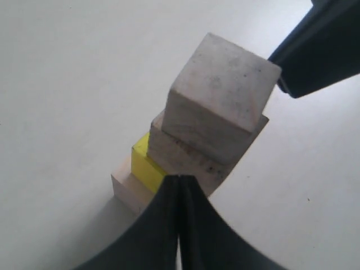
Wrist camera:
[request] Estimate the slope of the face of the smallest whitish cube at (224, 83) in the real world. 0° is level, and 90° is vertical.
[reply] 6 degrees
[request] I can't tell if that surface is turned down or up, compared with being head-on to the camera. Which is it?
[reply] up
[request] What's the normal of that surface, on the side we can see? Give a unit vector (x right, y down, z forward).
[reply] [0.07, -0.42, -0.90]
